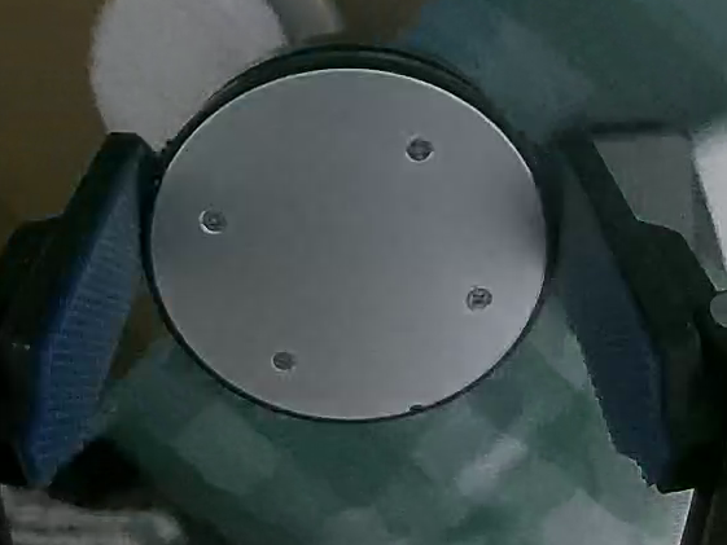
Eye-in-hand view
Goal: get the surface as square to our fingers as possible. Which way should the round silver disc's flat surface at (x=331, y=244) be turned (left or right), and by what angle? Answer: turn it 2° right
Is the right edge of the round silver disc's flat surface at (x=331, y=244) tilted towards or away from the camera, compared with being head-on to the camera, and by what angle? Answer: 4° towards
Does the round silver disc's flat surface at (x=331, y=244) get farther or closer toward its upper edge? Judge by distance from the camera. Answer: closer
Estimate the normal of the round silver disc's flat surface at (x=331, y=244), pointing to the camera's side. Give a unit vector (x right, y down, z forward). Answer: (-0.02, 0.37, -0.93)
